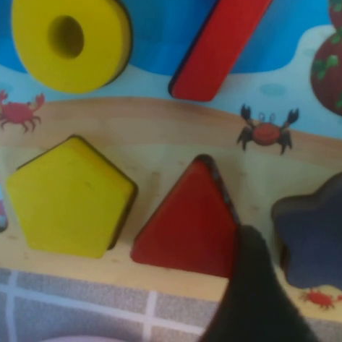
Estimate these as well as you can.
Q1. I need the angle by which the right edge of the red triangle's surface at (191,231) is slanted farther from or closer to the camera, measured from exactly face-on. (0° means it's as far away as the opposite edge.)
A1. 6° closer to the camera.

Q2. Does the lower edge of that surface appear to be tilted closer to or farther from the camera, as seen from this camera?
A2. Farther from the camera.

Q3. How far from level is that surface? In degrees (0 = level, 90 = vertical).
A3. 7°.

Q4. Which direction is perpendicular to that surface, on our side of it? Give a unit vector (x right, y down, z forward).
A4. (-0.14, 0.23, -0.96)

